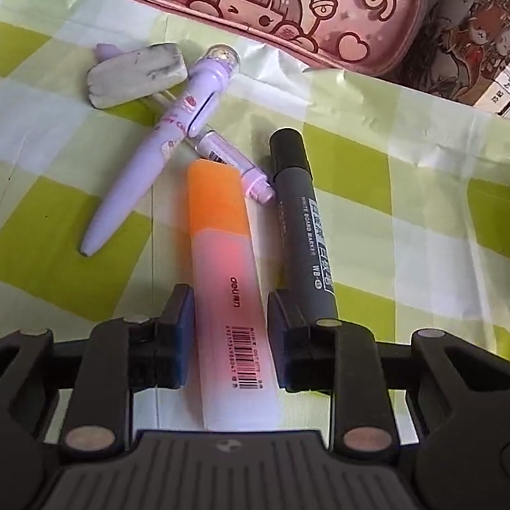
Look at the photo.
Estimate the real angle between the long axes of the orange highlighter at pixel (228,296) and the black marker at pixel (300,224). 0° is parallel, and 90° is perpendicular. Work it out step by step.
Ends: lower (243,433); upper (212,158)
Axis, upper to lower (right, down, forward): (0.13, 0.83, -0.55)
Other ends: upper (282,128); lower (316,321)
Other axis, lower to upper: (-0.07, -0.80, 0.59)
Result: 4°
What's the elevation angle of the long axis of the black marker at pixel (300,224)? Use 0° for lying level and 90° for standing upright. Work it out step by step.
Ends: upper (282,128); lower (316,321)
Axis, lower to upper (right, down, forward): (-0.07, -0.80, 0.59)
Up: (0.30, -0.58, -0.76)
Result: 0°
